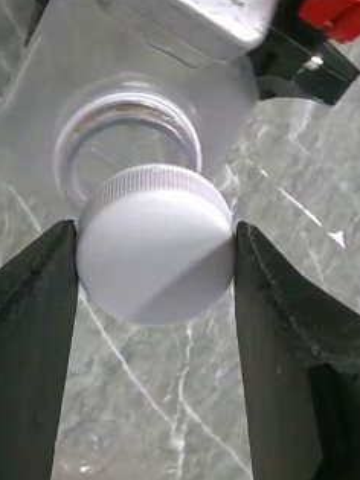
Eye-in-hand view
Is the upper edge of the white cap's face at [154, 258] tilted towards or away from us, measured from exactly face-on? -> towards us
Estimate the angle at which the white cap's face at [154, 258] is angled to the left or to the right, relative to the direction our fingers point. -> 4 degrees to the right
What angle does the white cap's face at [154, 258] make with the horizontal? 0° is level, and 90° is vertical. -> 19 degrees
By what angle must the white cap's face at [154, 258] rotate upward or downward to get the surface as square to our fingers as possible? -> turn it 24 degrees downward
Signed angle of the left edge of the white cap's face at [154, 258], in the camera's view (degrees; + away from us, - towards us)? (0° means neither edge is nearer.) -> -2
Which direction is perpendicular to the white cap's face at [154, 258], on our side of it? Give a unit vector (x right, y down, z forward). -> x=0.06, y=0.56, z=-0.83
